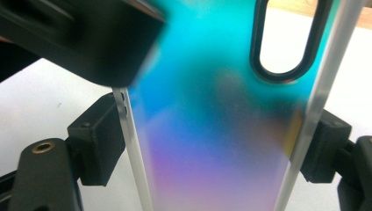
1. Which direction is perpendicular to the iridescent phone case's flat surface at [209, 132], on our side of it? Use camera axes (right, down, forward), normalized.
[-0.07, 0.47, -0.88]
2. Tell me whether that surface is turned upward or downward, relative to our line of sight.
Downward
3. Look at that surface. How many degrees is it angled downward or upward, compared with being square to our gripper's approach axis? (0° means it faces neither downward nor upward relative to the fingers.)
11° downward
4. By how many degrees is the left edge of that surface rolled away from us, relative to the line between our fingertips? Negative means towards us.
4
